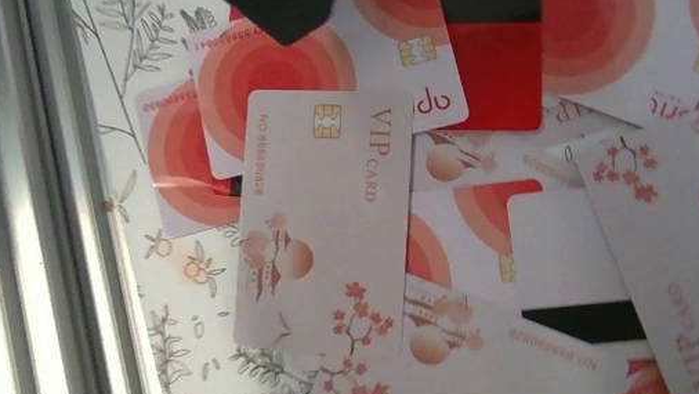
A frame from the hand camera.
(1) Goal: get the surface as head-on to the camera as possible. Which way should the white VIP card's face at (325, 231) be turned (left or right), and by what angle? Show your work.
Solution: Normal (right, down, forward): (0.00, -0.19, -0.98)
Result: turn it 2° right
